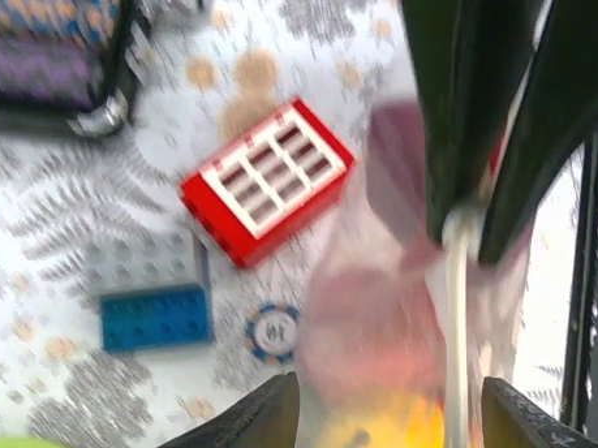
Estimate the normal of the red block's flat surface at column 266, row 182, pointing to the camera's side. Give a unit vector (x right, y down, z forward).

[-0.08, -0.34, -0.94]

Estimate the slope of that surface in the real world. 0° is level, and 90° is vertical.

2°.

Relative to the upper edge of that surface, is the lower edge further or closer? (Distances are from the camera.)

Closer.

